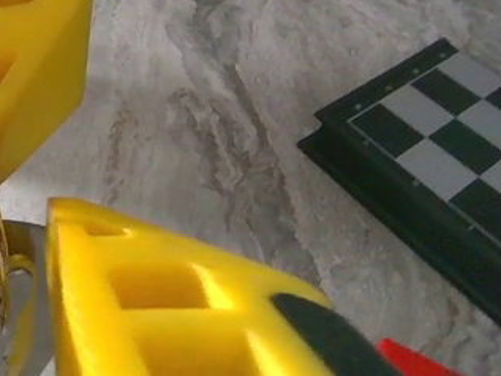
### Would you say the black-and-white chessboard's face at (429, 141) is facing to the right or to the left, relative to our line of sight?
Right.

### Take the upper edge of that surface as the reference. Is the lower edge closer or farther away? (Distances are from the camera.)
Closer.

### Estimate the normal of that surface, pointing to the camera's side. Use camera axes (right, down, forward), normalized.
x=0.31, y=-0.54, z=-0.78

